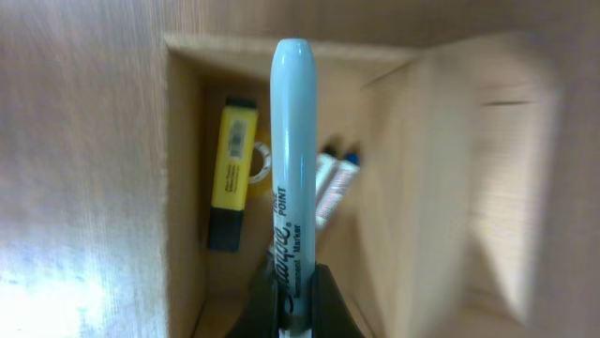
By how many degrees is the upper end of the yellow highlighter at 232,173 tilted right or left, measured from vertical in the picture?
7 degrees right
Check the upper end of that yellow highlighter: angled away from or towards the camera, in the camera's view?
Towards the camera
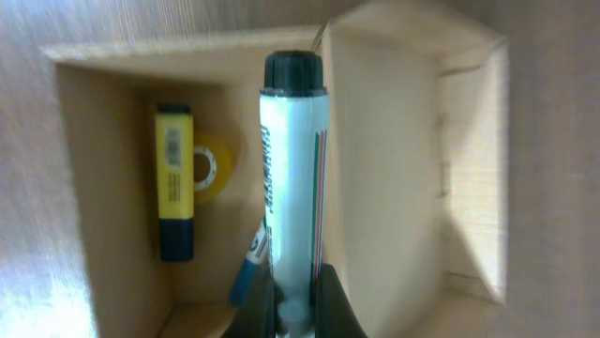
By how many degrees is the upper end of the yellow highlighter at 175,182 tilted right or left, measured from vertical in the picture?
1 degree left
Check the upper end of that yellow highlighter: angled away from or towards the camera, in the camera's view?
Towards the camera
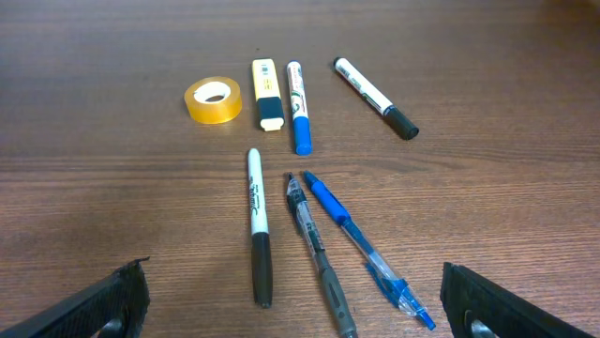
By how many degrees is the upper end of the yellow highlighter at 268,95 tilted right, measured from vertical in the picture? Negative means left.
-9
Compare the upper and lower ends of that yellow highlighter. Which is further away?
The upper end
